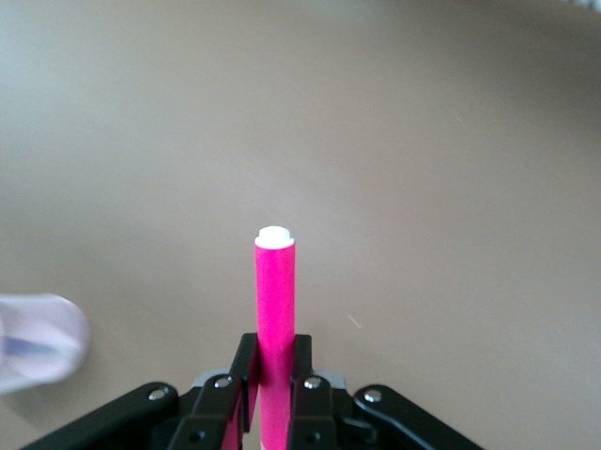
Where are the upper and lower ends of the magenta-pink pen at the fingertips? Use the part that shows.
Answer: (275, 226) and (276, 449)
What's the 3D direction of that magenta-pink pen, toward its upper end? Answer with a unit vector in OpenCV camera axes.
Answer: [0.02, -0.97, -0.24]
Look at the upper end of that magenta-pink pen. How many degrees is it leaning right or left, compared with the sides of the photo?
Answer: 0°.
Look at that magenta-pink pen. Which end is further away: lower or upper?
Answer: Lower.
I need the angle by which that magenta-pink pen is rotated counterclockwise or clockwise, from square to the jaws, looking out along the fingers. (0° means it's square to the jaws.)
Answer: 2° clockwise.
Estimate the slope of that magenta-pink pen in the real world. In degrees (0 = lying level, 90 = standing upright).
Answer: 26°.
